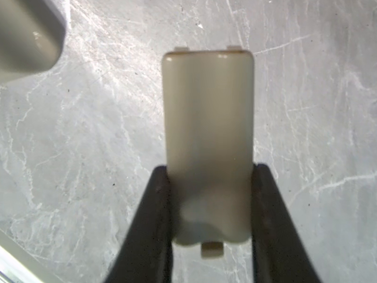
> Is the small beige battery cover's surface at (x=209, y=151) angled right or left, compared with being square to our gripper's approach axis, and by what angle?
2° right.
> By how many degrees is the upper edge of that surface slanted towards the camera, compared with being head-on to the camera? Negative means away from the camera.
31
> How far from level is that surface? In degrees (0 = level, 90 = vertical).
7°.
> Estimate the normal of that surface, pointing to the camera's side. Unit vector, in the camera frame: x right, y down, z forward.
(-0.04, 0.50, -0.86)
